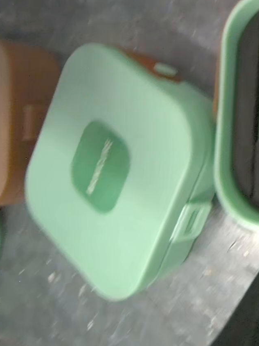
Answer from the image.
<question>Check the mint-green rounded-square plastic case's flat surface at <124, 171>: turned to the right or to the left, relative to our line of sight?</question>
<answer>Left.</answer>
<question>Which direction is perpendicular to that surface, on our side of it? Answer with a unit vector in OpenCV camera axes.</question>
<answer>x=-0.80, y=0.09, z=-0.60</answer>
